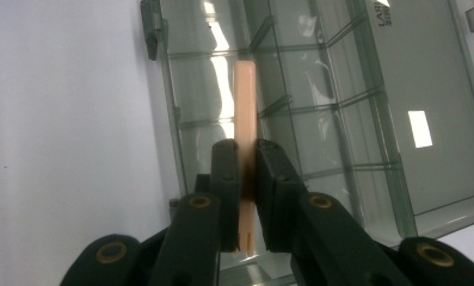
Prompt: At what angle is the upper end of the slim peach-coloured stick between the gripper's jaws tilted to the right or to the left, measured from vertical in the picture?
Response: 1 deg left

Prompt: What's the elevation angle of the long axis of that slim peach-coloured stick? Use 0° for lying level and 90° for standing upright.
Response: 12 deg

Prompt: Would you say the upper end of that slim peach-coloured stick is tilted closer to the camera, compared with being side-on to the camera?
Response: yes

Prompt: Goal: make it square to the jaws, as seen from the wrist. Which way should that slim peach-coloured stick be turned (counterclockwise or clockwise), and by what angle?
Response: turn it 2 deg CW

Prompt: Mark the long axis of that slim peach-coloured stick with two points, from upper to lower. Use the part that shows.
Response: <245, 61> and <248, 255>

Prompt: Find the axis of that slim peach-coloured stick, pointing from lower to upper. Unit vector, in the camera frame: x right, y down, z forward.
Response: x=-0.02, y=-0.99, z=-0.11

